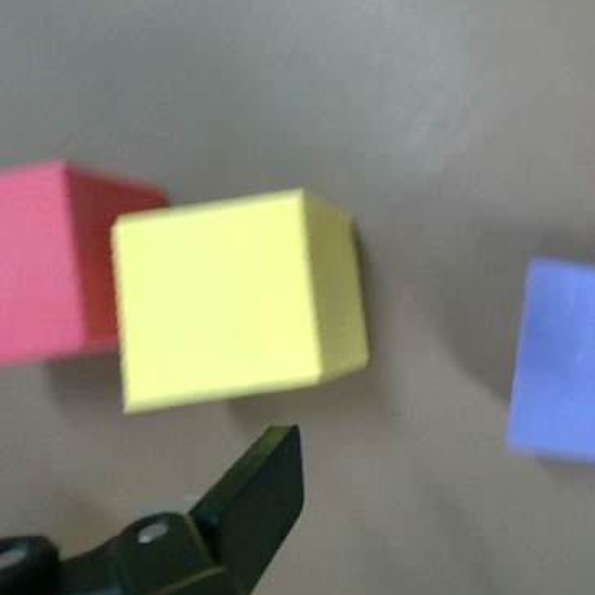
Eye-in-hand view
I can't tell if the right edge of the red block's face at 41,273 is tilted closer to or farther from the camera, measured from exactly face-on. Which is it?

closer to the camera

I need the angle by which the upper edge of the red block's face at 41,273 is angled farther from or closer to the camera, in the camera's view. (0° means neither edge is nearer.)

farther from the camera by 3°

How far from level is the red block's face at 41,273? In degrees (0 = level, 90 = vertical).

1°

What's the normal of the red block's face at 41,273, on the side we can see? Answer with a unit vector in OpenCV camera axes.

(-0.32, 0.00, -0.95)

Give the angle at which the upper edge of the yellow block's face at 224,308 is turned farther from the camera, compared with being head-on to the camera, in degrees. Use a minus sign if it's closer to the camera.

0

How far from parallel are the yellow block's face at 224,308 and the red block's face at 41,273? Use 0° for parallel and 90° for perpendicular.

1°

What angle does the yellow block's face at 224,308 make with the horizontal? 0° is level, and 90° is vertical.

1°

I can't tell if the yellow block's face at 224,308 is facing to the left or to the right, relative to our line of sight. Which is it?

to the left

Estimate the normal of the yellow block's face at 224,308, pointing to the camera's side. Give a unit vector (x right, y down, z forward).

(-0.32, -0.01, -0.95)

